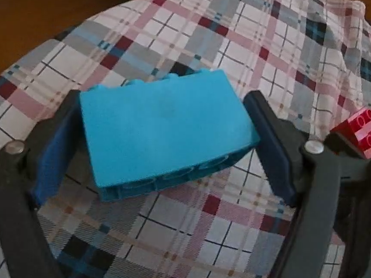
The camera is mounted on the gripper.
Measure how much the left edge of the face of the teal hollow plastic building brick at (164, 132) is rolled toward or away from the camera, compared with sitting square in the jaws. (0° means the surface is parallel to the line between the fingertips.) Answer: Toward by 8°
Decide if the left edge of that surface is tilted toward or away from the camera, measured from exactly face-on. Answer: Toward
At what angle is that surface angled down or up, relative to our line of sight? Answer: Up by 21°
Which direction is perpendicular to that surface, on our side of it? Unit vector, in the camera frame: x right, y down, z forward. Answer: [0.22, -0.33, -0.92]
